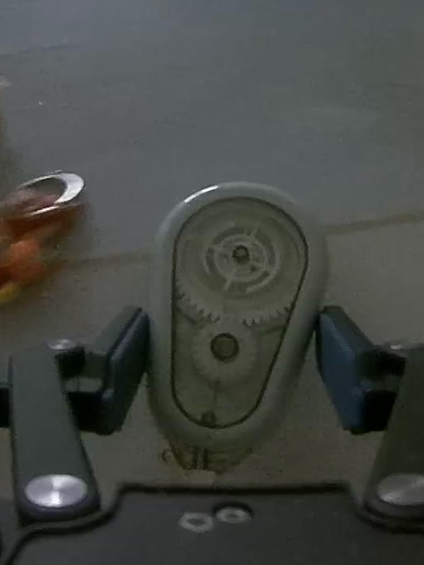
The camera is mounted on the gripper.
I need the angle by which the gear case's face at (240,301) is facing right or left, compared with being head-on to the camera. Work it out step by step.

Normal (right, down, forward): x=-0.04, y=-0.35, z=-0.94
Result: 0 deg

